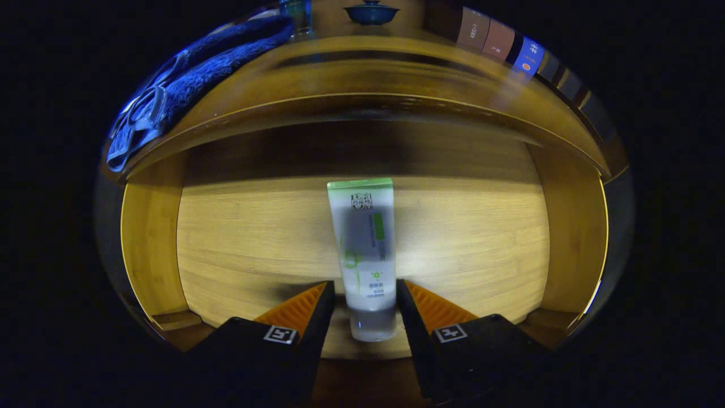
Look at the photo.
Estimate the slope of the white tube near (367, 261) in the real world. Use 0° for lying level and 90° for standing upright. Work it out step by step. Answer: Ends: lower (376, 342); upper (359, 179)
Axis, upper to lower (right, down, forward): [0.08, 1.00, -0.03]
Up: [-0.01, -0.18, -0.98]
Result: 9 degrees
